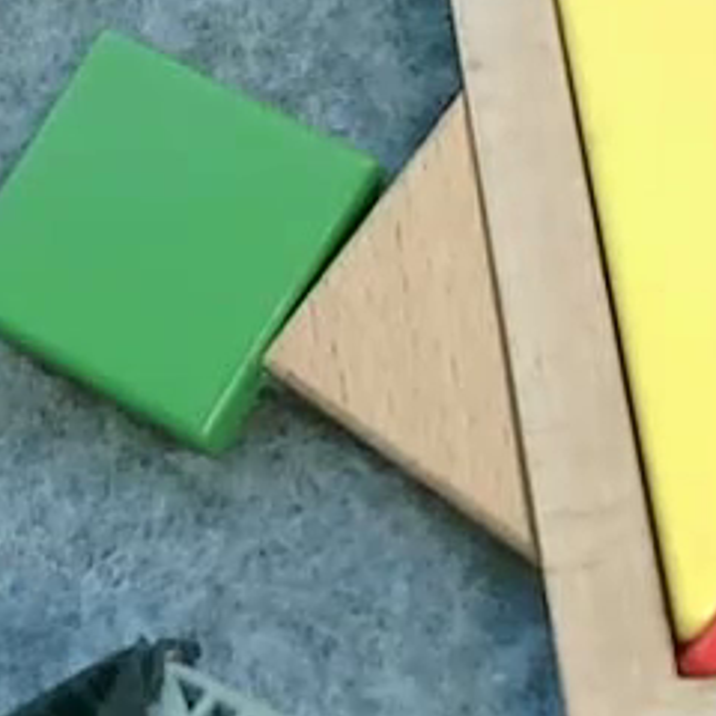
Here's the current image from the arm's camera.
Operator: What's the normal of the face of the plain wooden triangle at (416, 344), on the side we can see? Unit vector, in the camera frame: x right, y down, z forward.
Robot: [-0.09, -0.25, -0.96]
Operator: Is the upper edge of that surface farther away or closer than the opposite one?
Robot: Farther away.
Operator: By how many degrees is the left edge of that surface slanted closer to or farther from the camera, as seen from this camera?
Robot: 3° farther from the camera.
